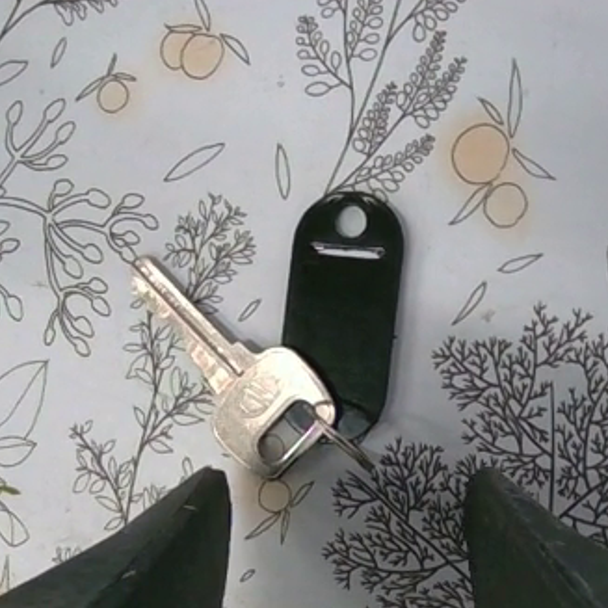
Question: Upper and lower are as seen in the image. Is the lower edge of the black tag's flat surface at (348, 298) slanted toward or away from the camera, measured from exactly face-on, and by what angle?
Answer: 7° toward.

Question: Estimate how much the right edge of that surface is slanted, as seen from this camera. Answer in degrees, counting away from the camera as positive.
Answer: -9

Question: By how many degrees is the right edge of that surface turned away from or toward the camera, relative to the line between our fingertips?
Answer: 8° toward.

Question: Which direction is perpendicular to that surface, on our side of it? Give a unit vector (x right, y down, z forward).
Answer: x=-0.21, y=-0.12, z=-0.97

